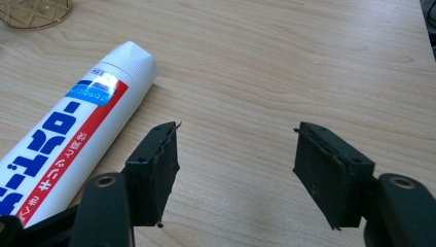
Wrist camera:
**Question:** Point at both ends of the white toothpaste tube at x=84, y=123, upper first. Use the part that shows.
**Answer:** x=143, y=48 and x=6, y=221

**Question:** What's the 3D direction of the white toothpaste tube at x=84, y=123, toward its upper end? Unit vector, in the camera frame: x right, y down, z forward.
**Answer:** (0.41, -0.82, 0.40)

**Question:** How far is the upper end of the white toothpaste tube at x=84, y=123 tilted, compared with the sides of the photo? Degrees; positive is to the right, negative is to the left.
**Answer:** 38

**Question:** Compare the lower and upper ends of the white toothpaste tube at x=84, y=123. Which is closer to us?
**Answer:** Lower

